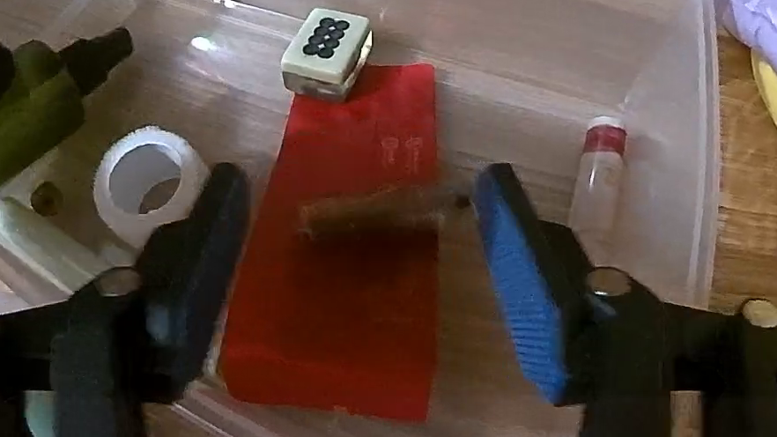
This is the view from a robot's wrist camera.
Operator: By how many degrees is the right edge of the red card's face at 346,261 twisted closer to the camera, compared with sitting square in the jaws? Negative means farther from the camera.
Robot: 5
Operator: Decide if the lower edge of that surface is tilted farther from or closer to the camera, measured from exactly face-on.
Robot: Closer.
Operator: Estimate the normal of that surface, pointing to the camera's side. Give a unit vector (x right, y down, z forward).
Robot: [-0.05, -0.62, -0.78]
